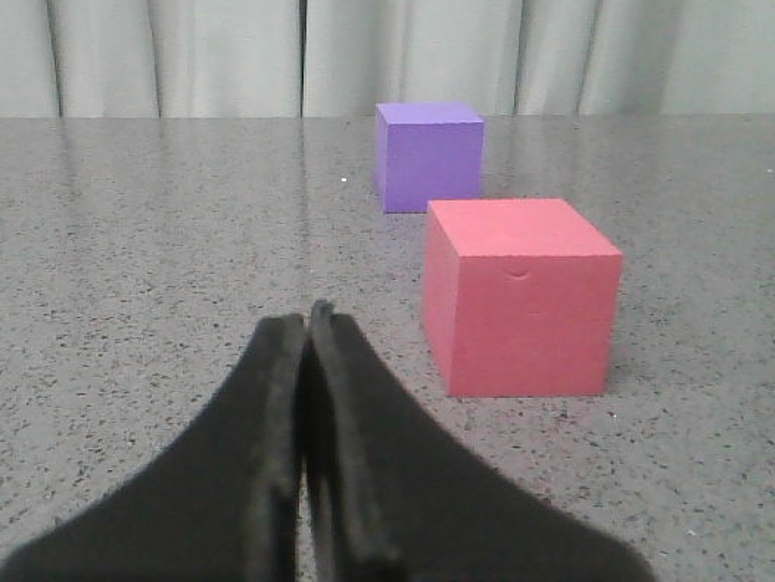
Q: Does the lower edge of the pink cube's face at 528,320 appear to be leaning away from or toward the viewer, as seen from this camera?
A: away
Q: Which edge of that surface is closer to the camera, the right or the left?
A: left
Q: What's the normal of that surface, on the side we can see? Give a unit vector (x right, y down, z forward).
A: x=0.11, y=0.46, z=-0.88
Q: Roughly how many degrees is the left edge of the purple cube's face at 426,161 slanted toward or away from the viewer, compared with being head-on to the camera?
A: 11° toward
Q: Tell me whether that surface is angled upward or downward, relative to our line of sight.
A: down
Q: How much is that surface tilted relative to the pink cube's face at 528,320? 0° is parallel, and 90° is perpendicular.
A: 1°
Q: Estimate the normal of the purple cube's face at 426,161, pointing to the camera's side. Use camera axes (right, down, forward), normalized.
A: x=0.13, y=0.47, z=-0.88
